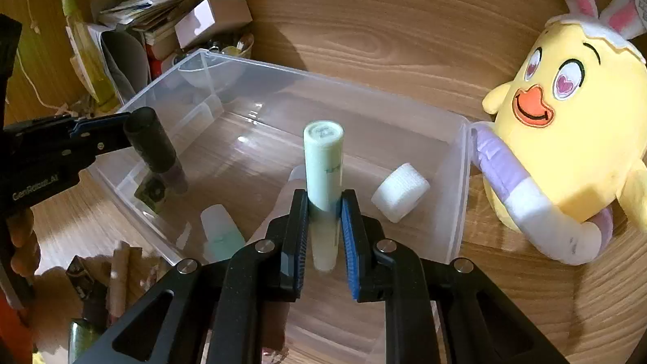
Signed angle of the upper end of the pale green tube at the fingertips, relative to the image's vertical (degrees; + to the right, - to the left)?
0

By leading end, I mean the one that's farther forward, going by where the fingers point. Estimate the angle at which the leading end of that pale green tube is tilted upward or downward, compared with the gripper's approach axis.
downward by 73 deg

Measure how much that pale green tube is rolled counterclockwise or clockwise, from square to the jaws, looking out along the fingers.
counterclockwise by 1 deg

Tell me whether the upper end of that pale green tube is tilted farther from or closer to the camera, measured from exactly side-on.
closer to the camera

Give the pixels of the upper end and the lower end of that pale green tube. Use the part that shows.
(324, 120) and (324, 271)

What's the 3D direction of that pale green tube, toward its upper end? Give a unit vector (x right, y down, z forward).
x=-0.01, y=-0.74, z=-0.67

